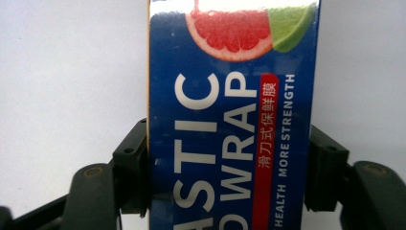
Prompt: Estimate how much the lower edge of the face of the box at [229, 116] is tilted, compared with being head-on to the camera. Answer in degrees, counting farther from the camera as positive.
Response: 7

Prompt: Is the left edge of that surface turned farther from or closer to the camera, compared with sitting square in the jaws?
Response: Farther.

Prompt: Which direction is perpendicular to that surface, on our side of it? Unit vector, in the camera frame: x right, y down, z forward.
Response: (-0.14, 0.11, -0.98)

